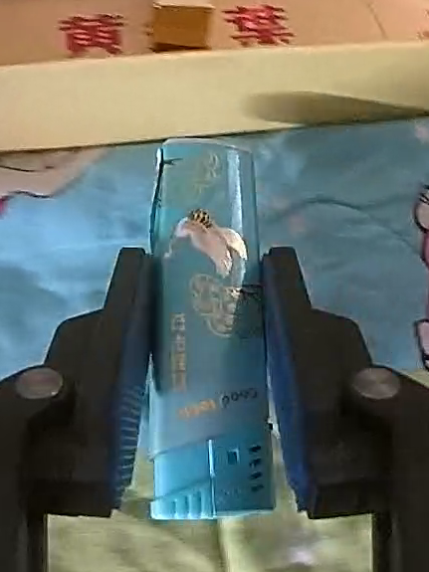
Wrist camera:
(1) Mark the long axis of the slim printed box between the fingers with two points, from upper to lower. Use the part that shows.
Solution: (x=200, y=141) and (x=212, y=521)
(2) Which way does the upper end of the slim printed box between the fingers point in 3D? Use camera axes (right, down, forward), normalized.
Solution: [-0.04, -0.94, 0.33]
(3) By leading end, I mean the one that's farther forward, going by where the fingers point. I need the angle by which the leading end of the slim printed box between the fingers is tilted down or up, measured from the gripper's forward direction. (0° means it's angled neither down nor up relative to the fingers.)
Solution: Up by 39°.
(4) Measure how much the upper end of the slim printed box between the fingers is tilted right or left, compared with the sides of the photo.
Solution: Left by 2°.
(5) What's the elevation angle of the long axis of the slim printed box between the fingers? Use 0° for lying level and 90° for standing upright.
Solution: 5°.
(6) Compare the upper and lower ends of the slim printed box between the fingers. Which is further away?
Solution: Upper.
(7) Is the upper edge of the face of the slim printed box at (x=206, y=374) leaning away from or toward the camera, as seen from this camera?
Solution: Away.
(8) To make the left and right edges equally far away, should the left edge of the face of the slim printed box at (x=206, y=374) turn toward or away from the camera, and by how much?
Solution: Turn it away from the camera by 2°.
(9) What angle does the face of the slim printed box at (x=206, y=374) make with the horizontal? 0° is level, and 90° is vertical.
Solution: 6°.
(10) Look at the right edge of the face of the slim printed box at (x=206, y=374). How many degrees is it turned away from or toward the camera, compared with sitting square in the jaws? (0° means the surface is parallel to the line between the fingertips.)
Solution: Away by 1°.
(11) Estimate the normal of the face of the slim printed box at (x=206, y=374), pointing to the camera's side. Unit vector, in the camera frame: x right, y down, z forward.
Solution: [0.04, -0.34, -0.94]
